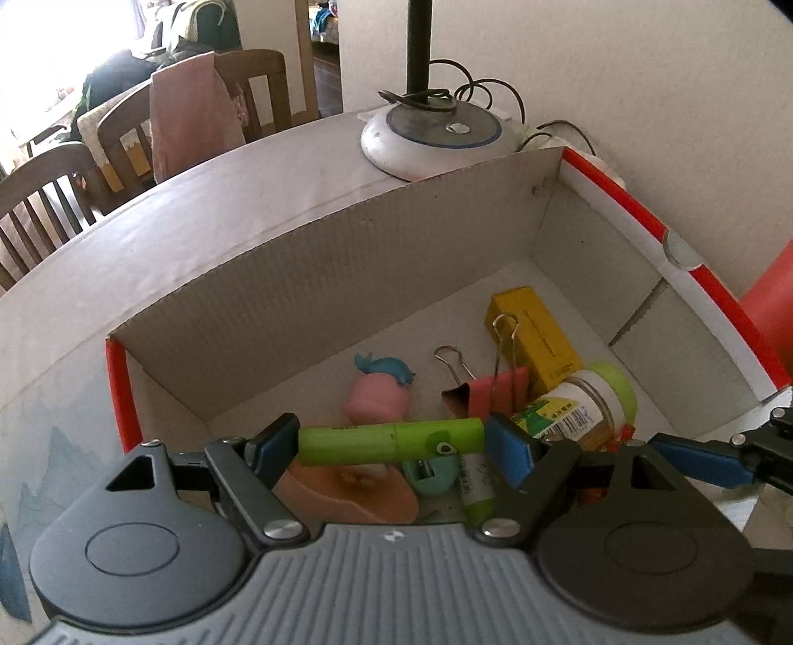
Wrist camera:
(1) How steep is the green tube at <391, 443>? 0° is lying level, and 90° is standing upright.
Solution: 3 degrees.
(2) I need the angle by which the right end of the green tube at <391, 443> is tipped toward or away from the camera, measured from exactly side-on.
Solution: 5 degrees away from the camera.
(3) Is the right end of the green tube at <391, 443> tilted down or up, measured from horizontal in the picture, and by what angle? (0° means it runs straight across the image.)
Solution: 4 degrees up.
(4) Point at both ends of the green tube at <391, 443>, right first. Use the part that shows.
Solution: <483, 434> and <298, 448>
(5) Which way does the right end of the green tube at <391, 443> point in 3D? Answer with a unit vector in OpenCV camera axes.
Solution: x=0.99, y=-0.05, z=0.11
